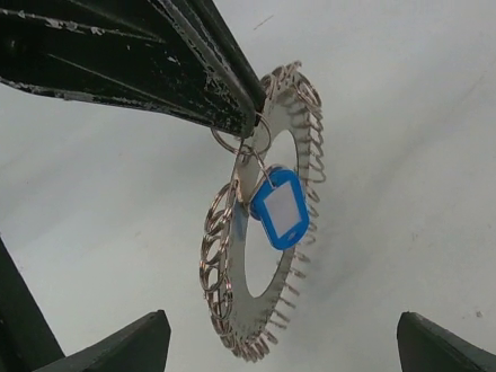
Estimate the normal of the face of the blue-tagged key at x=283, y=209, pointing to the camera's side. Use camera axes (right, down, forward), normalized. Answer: [0.54, 0.26, -0.80]
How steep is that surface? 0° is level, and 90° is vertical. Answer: 66 degrees.
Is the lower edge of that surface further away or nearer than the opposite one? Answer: Further away.
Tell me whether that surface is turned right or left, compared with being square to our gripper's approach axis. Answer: Right.
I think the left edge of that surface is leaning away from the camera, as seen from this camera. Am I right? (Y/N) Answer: N
